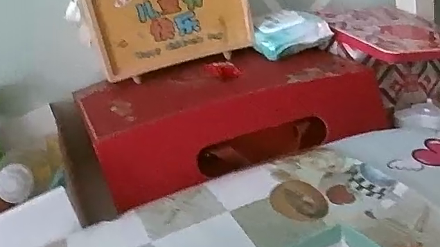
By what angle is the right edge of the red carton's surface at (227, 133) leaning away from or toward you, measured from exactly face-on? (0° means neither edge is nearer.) 18 deg away
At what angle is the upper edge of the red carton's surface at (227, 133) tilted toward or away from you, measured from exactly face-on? 2 deg away
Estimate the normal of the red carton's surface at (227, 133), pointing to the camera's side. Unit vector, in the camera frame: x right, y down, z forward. [0.30, -0.06, -0.95]
